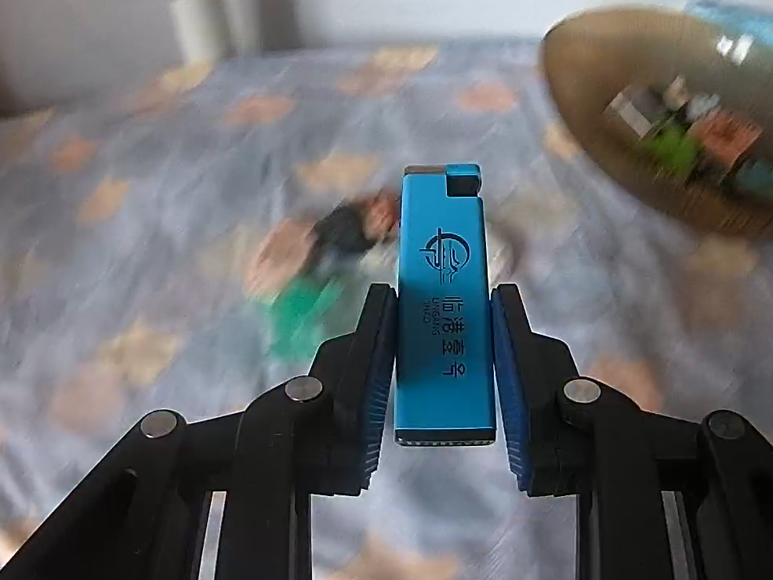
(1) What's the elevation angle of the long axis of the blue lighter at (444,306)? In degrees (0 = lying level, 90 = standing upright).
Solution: 11 deg
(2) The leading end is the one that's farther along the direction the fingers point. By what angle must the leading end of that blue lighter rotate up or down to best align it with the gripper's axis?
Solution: turn it 38 deg down
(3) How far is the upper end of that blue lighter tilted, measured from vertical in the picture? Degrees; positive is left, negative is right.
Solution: 1
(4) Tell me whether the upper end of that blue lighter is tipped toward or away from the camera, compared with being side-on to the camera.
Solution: away
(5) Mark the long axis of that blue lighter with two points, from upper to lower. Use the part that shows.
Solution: (442,163) and (446,447)
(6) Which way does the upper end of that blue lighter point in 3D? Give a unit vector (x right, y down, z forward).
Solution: x=0.04, y=-0.92, z=0.38
